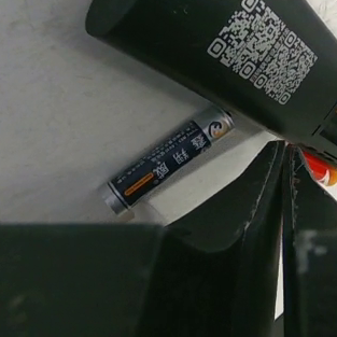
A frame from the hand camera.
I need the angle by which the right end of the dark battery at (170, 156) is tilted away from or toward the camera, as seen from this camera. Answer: 7 degrees away.
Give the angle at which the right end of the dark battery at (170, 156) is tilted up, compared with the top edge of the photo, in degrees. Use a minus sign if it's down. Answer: 37
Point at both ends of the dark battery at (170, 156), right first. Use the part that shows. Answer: (227, 113) and (107, 204)
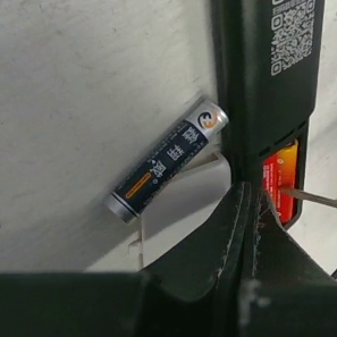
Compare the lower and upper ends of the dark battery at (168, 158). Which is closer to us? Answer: Lower.
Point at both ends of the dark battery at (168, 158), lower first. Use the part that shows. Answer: (114, 212) and (219, 107)
